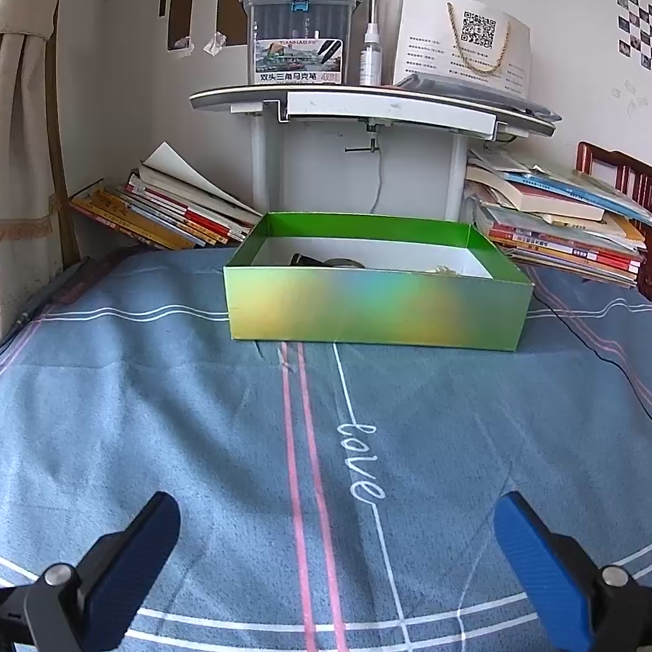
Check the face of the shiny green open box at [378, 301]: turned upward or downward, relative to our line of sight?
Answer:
Downward.
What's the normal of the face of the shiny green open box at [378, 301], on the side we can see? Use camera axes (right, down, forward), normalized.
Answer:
x=-0.04, y=0.51, z=-0.86
